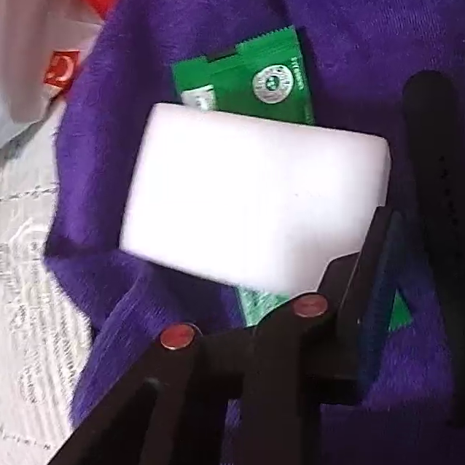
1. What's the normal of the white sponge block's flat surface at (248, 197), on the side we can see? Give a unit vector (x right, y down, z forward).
[-0.34, -0.13, -0.93]
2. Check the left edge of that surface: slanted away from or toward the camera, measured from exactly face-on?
away
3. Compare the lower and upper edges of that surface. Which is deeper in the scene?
upper
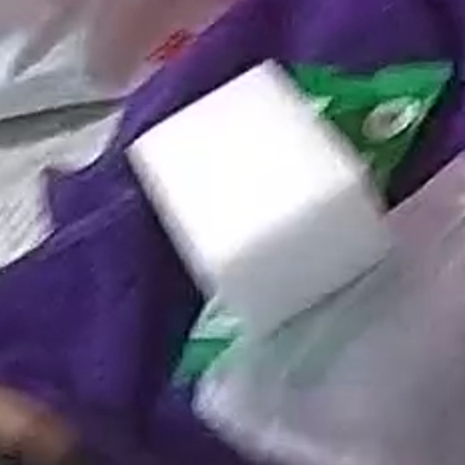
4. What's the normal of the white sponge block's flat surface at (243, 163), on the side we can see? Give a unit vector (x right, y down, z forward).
[-0.45, -0.67, -0.59]
